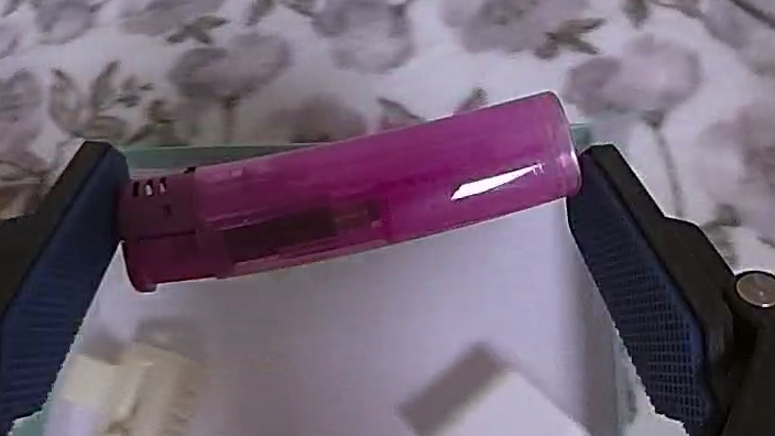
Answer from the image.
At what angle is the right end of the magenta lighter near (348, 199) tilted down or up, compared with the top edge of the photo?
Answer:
up by 13 deg
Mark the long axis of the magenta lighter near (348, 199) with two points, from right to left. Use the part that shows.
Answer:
(573, 137) and (120, 242)
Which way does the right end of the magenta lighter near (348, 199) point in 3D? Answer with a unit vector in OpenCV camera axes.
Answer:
x=0.97, y=-0.24, z=0.01
